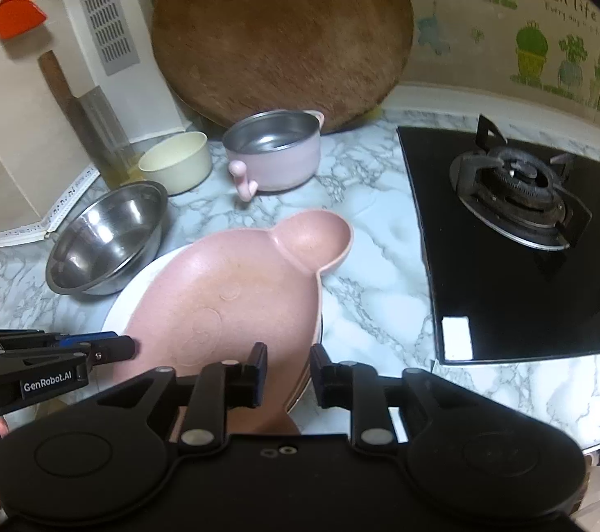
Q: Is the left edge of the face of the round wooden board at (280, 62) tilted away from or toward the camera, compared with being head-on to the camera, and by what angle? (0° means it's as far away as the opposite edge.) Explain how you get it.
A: Normal (right, down, forward): x=-0.06, y=0.80, z=-0.59
Result: Away from the camera by 6 deg.
